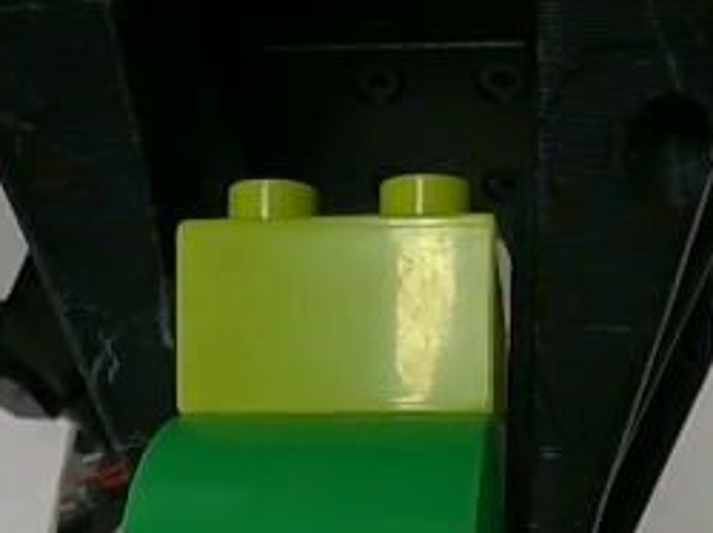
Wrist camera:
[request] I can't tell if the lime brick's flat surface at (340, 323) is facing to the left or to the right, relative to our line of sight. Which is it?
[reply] To the left.
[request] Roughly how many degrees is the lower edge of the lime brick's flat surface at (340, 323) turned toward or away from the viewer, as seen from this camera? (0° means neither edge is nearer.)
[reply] Toward the viewer by 3 degrees.
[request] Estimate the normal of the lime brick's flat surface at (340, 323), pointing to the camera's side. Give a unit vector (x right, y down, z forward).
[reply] (-0.19, -0.10, -0.98)
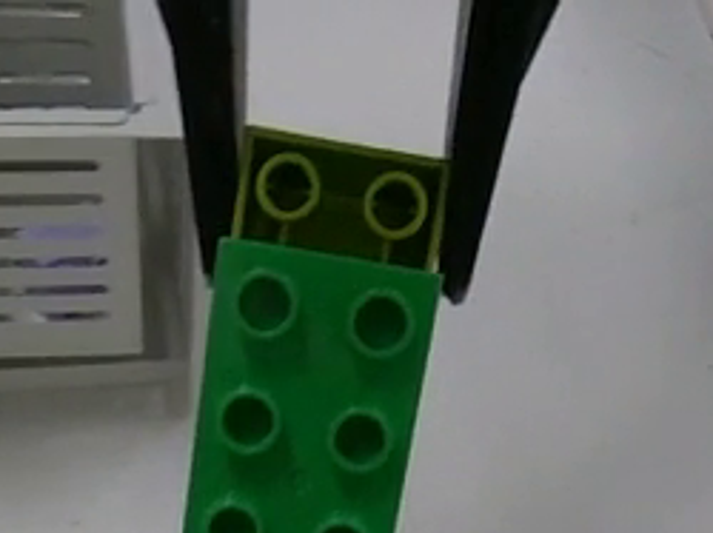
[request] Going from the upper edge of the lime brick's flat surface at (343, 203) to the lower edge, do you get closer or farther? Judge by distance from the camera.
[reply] Closer.
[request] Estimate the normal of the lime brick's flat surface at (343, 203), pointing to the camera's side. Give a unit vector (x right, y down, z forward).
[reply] (0.03, -0.12, -0.99)
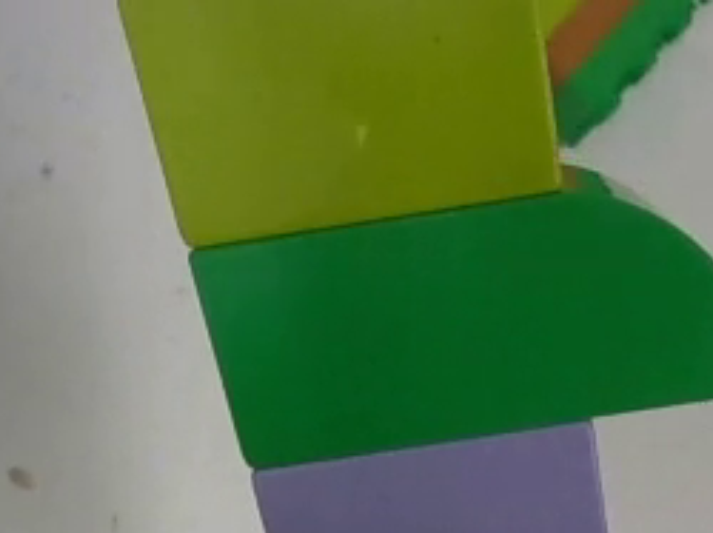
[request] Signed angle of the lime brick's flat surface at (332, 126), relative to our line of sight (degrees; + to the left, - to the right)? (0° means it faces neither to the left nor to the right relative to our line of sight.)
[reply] 8
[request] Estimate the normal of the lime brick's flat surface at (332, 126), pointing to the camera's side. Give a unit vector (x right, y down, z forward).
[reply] (-0.12, 0.16, -0.98)
